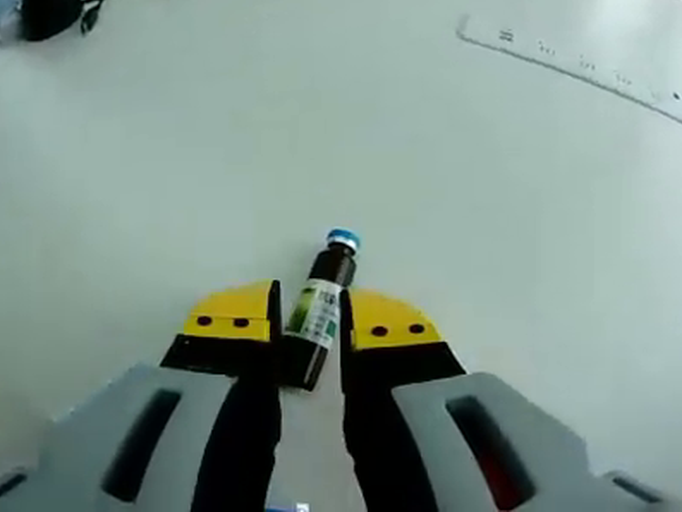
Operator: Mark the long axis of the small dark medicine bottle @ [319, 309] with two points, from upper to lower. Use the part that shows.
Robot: [345, 229] and [291, 386]
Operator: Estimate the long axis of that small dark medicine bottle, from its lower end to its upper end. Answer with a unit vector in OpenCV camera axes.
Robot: [0.26, -0.87, 0.42]
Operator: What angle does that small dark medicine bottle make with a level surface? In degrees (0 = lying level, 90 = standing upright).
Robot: 0°
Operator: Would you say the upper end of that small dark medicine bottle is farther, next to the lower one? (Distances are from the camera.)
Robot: yes
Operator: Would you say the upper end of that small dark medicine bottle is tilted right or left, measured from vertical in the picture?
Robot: right
